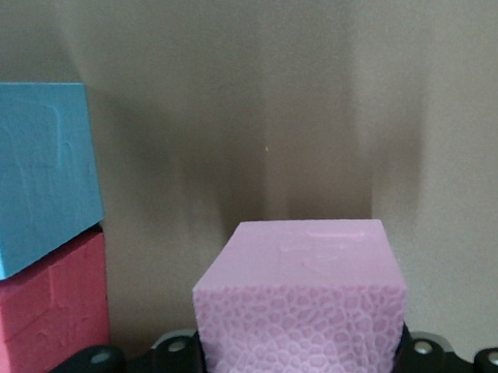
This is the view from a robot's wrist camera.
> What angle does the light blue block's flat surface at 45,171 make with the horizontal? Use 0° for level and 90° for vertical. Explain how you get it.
Normal (right, down, forward): [0.98, -0.02, -0.20]
Up: [-0.17, 0.25, -0.95]
Result: 89°
